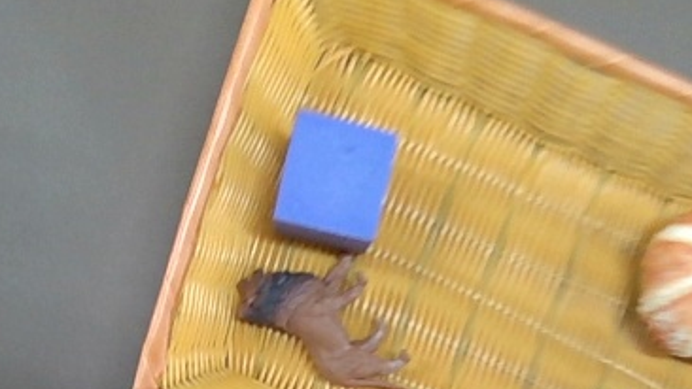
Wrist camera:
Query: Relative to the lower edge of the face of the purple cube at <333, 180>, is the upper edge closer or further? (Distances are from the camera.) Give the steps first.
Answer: Normal (right, down, forward): [0.11, -0.21, -0.97]
Result: further
